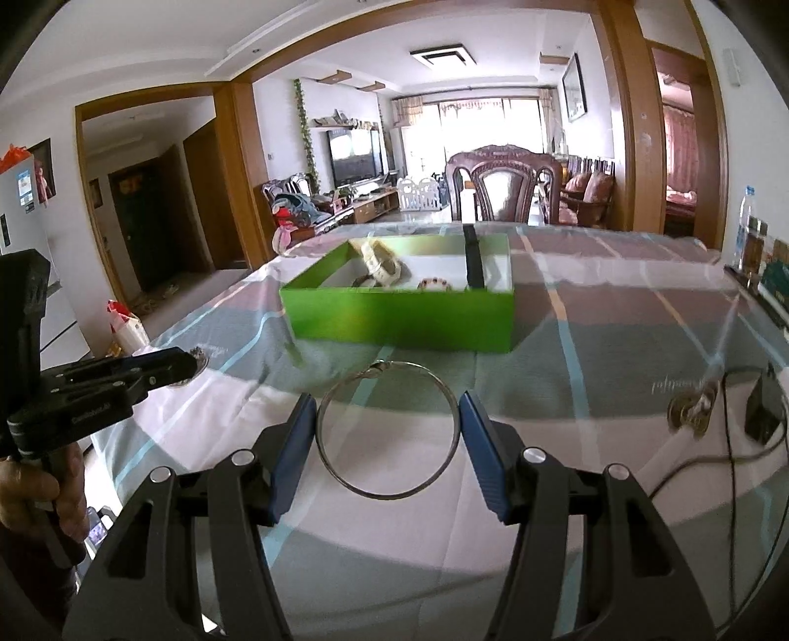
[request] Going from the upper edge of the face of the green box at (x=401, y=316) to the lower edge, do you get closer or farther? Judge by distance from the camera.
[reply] farther
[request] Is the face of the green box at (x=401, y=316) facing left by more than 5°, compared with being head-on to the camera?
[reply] yes
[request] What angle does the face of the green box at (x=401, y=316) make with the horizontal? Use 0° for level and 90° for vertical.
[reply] 89°
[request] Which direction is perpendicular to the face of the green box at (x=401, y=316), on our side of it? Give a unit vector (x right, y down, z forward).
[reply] x=-0.29, y=0.54, z=-0.79
